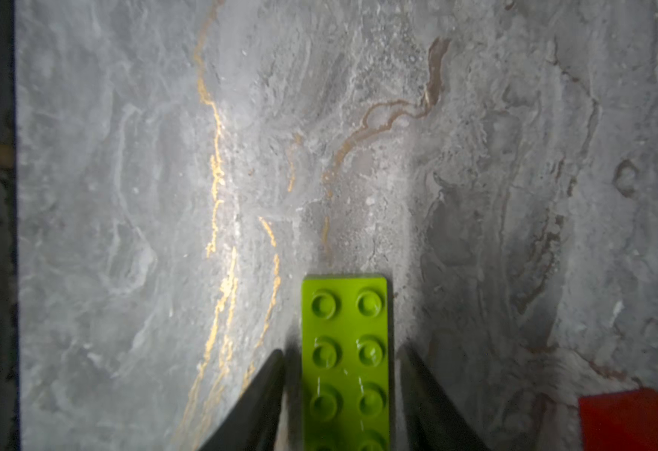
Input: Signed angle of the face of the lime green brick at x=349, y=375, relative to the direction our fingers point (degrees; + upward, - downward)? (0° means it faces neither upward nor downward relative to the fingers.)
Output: 30
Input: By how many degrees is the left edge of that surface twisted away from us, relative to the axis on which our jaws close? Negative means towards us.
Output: 0
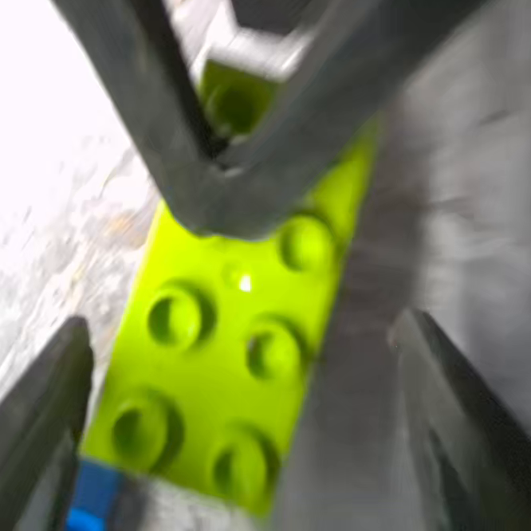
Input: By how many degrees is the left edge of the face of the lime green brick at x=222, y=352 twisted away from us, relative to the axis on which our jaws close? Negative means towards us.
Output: 0
